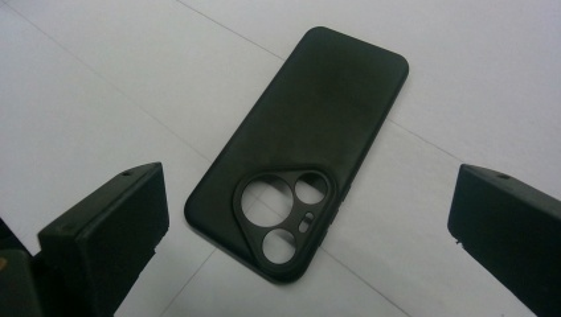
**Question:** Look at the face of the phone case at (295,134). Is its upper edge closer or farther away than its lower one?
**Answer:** Farther away.

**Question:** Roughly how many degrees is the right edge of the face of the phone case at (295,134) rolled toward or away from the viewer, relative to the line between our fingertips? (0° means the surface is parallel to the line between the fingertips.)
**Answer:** 4° toward.

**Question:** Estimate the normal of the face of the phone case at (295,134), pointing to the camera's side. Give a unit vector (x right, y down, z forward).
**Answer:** (-0.06, -0.38, -0.92)

